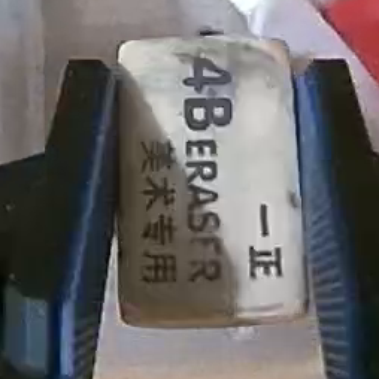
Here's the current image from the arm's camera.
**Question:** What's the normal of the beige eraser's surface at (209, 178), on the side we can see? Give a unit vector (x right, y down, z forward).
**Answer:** x=-0.05, y=-0.12, z=-0.99

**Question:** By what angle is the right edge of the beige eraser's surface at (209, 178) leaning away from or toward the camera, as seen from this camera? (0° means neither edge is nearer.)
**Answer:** 2° toward

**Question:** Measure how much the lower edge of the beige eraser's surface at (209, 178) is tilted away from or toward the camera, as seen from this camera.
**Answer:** 7° toward

